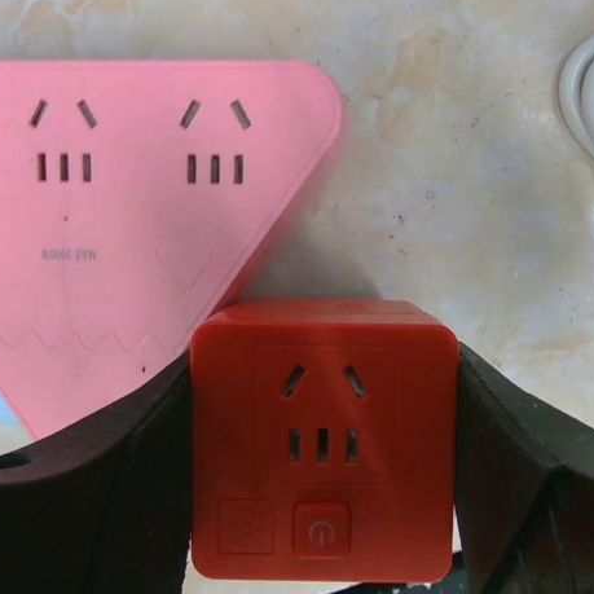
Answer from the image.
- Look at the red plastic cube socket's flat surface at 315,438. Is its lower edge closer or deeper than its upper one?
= deeper
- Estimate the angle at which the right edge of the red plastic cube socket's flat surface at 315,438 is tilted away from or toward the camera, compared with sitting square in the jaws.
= toward the camera by 1°
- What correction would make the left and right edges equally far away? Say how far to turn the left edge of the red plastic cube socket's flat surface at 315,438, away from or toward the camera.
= turn it toward the camera by 3°
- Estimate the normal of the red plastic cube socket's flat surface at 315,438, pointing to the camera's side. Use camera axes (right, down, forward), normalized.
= (-0.08, 0.09, -0.99)
